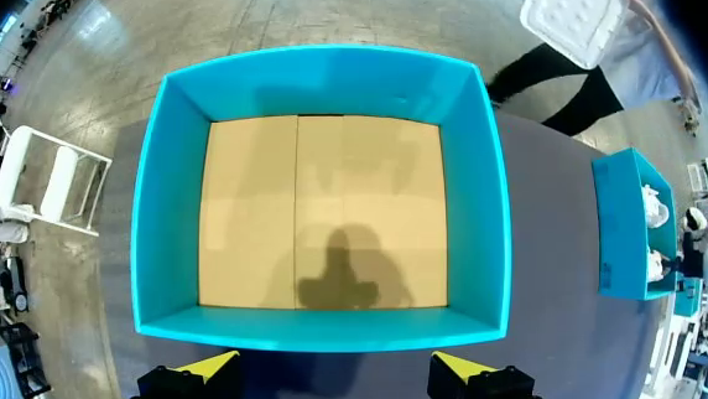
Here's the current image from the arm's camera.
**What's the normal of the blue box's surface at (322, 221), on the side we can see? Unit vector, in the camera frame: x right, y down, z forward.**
[0.06, -0.22, -0.97]

